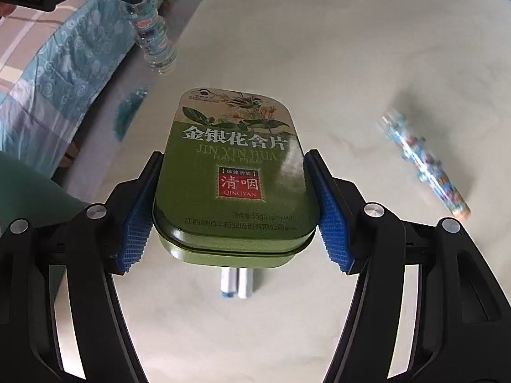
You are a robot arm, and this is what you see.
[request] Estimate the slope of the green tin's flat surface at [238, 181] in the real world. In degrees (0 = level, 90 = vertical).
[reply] 31°
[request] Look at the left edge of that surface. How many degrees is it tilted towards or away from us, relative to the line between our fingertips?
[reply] 8° towards
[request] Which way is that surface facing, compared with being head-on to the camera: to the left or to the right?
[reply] Right
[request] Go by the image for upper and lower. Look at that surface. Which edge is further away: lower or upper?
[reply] Upper
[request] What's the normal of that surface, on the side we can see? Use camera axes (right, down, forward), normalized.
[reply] x=0.20, y=-0.61, z=-0.77
